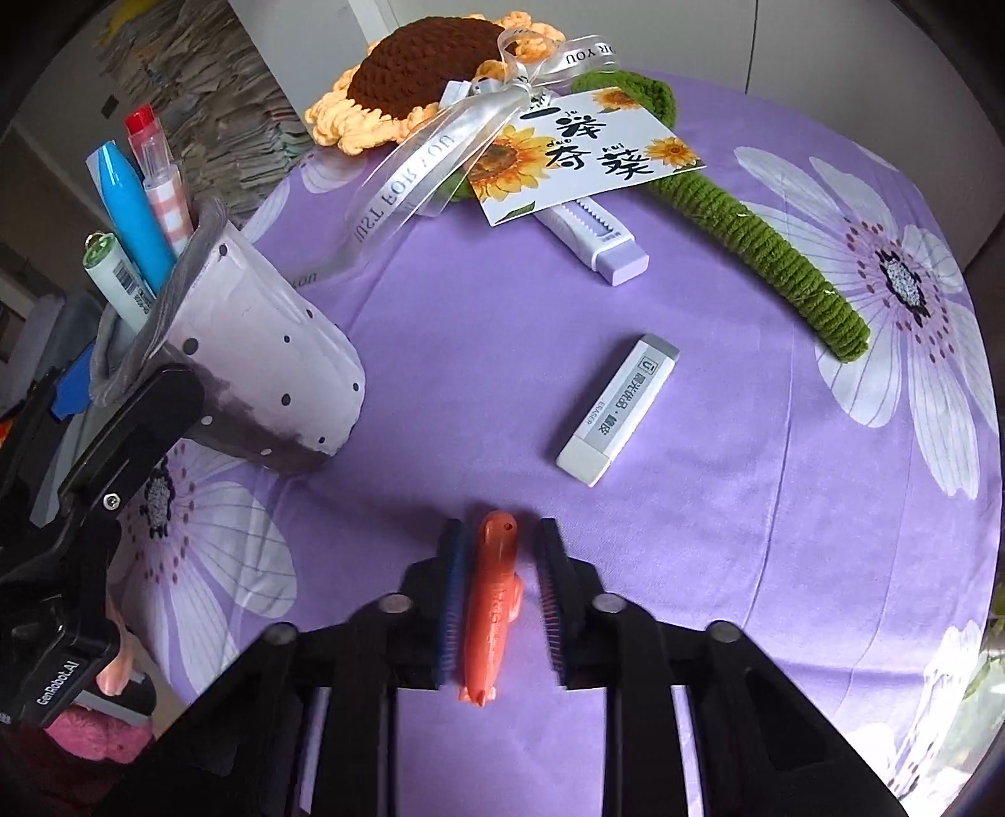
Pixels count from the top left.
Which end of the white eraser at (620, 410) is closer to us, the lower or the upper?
lower

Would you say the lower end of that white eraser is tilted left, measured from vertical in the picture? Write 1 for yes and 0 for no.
1

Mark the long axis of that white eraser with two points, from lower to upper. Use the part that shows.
(575, 479) and (664, 339)

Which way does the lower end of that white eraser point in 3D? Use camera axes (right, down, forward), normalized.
(-0.58, 0.80, -0.16)

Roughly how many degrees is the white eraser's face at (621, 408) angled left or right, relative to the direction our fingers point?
left by 12°

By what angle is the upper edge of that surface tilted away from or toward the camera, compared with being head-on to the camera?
away by 19°

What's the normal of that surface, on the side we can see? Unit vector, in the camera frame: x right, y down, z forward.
(-0.17, -0.31, -0.93)

